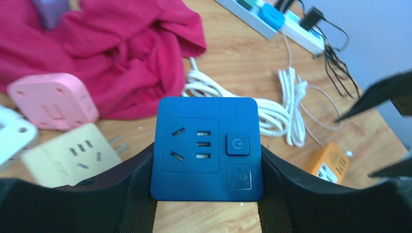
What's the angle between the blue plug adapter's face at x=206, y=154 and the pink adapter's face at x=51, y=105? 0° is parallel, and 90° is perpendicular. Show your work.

Normal (right, down, forward): [-0.02, -0.39, -0.92]
Other normal: [-0.08, 0.58, -0.81]
Result: 59 deg

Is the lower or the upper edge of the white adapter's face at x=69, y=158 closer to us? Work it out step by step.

Normal (right, down, forward): [0.43, -0.45, -0.78]
Result: the lower edge

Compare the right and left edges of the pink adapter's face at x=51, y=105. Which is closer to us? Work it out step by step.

Normal (right, down, forward): [-0.08, 0.58, -0.81]
Result: the right edge

